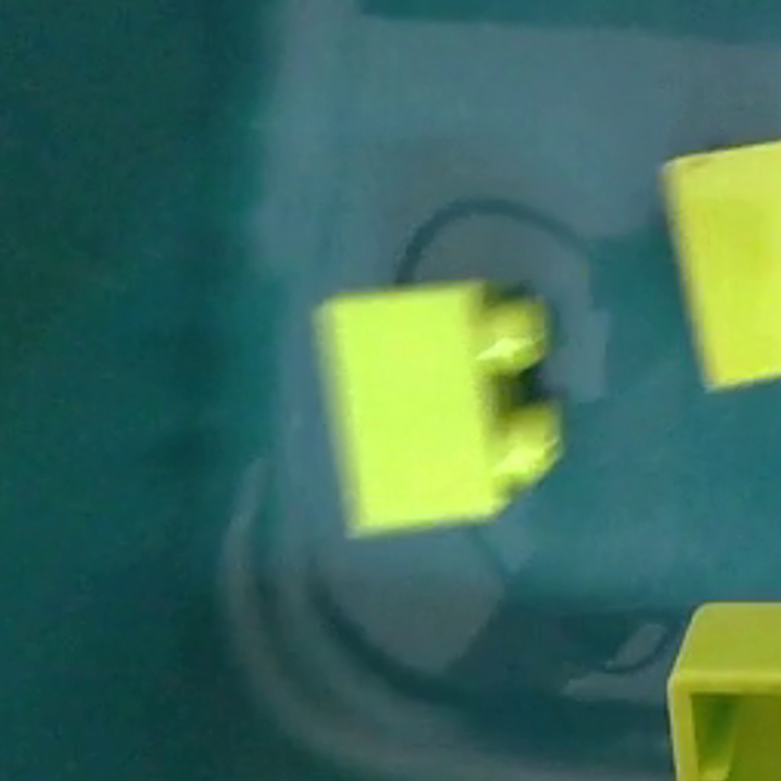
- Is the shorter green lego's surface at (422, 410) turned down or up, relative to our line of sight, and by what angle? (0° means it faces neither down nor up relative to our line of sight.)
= Down by 6°.
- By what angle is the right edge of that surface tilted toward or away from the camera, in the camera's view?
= Toward by 11°.
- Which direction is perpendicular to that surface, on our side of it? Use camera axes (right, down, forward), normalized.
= (-0.21, 0.08, -0.97)
